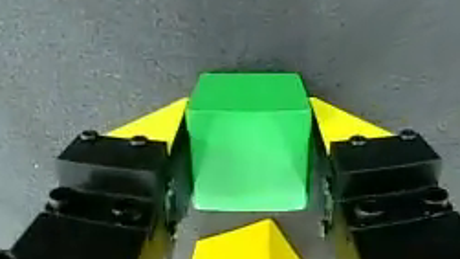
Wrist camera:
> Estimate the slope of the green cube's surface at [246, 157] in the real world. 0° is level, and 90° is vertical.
3°.
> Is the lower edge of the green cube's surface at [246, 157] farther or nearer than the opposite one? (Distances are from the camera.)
Farther.
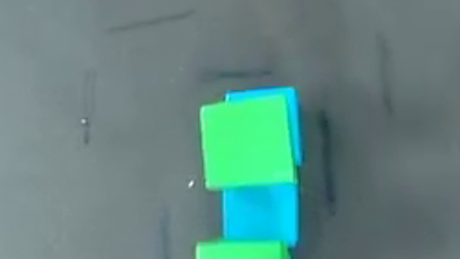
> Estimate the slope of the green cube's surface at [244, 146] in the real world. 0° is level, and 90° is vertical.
1°.
